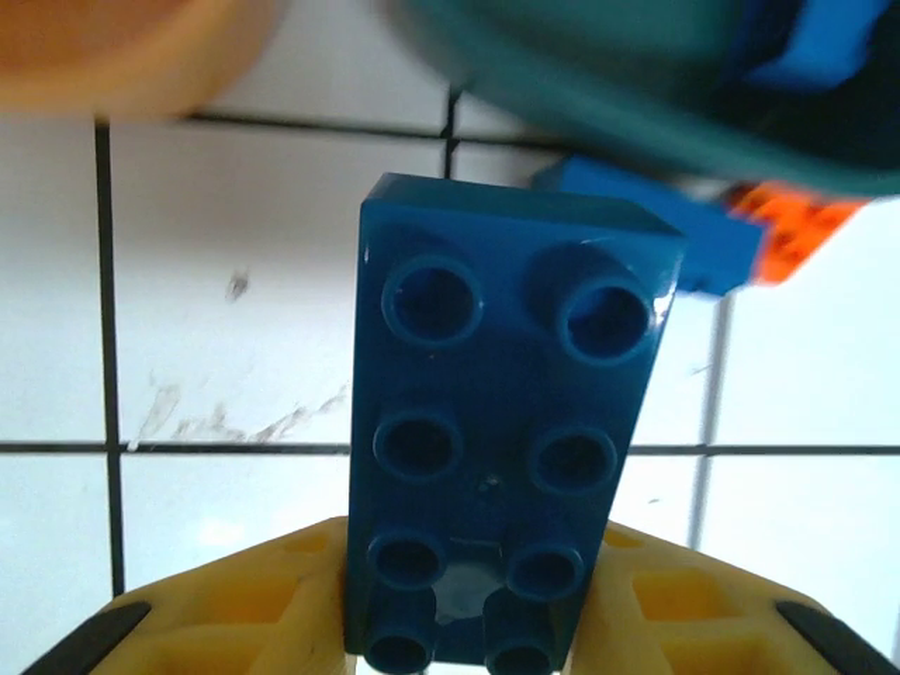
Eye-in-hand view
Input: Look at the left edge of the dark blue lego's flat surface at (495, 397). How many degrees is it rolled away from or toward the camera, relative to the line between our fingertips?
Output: Away by 4 degrees.
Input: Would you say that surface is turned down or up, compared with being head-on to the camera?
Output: Down.
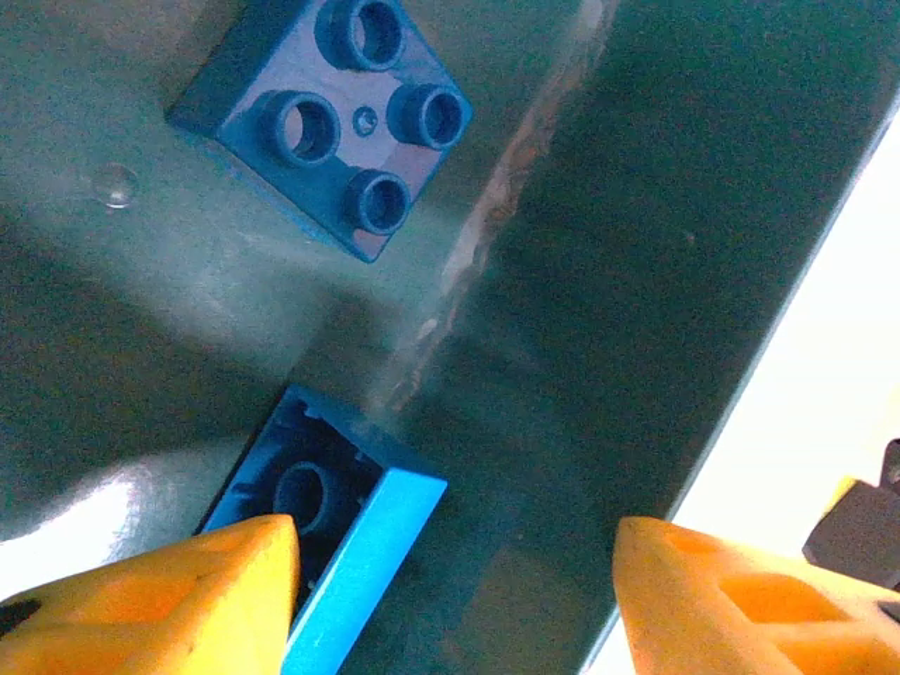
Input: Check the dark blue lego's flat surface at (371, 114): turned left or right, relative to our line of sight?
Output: Right.
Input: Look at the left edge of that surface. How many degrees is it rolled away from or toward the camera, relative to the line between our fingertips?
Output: Toward by 41 degrees.
